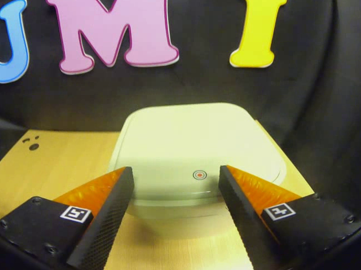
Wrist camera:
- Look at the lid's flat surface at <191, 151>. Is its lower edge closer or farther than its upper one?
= closer
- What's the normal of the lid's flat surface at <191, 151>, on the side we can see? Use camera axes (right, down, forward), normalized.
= x=-0.04, y=-0.77, z=-0.64
